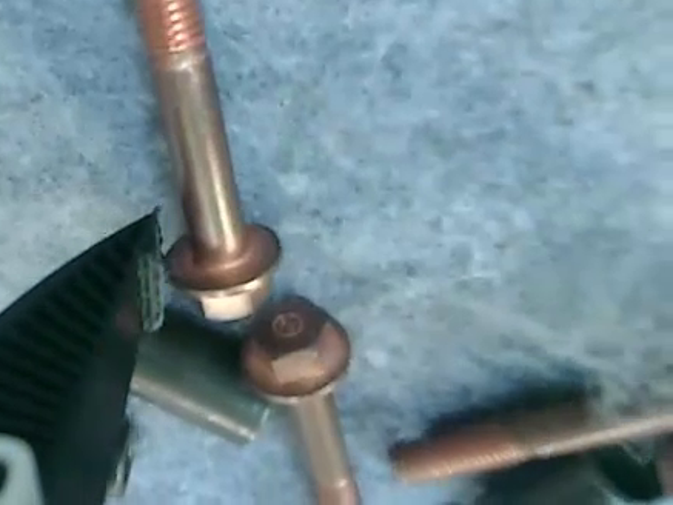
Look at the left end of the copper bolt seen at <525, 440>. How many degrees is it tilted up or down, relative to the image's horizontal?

10° down

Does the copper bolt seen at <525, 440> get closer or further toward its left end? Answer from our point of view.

Further

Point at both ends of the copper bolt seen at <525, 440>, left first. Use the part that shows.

<391, 463> and <672, 412>

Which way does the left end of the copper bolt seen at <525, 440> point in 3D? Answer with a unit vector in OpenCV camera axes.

(-0.84, 0.33, 0.42)

